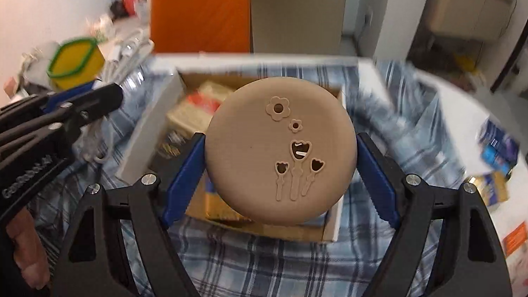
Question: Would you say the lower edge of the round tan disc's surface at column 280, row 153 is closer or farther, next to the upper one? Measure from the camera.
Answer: closer

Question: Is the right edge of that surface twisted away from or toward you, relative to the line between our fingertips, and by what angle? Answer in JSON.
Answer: {"direction": "none", "degrees": 0}

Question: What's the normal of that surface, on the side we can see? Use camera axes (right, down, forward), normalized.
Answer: [-0.08, -0.22, -0.97]

